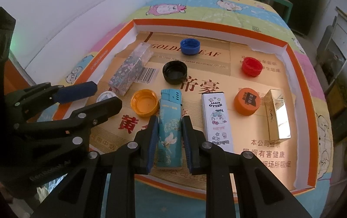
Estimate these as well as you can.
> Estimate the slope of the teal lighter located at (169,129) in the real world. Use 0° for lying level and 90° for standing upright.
4°
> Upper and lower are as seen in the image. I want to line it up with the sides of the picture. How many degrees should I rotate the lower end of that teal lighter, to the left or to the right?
turn it 1° to the right
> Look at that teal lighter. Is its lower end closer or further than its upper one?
closer
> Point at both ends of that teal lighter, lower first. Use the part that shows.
(169,169) and (170,89)
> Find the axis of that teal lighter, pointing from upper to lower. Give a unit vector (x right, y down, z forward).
x=0.00, y=0.91, z=-0.41
